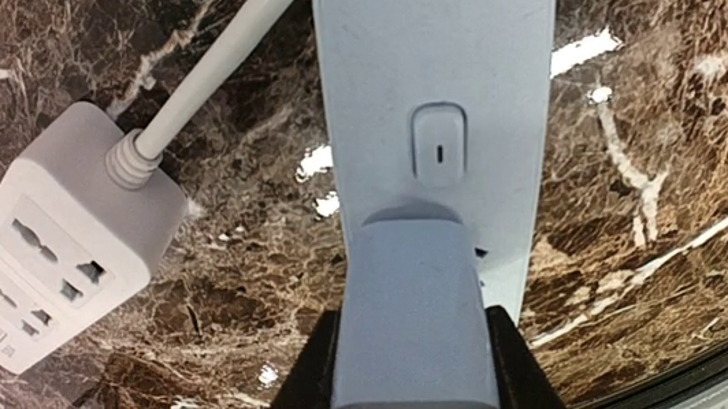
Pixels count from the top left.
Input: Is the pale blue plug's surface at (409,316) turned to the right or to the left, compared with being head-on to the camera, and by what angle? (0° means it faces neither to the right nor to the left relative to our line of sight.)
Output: 0 deg
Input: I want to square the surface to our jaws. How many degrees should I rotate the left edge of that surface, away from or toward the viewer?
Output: Turn it away from the viewer by 1 deg
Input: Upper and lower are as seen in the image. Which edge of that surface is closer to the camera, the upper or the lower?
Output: Lower
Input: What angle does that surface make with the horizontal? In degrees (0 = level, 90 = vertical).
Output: 89 deg
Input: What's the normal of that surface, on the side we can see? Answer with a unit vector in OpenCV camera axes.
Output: x=-0.05, y=-0.78, z=-0.63
